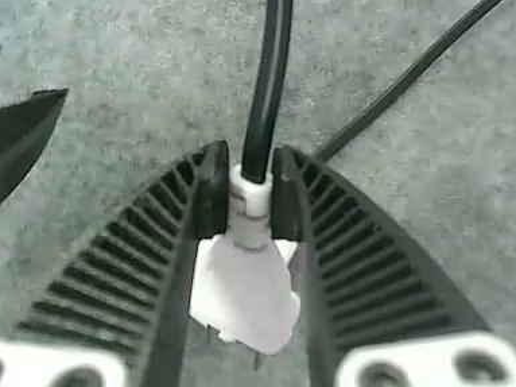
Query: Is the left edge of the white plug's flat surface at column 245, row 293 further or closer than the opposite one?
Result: further
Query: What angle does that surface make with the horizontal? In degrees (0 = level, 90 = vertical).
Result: 46 degrees
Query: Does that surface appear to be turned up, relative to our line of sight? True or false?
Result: false
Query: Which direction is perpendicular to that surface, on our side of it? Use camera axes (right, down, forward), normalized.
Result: x=-0.09, y=0.61, z=-0.79
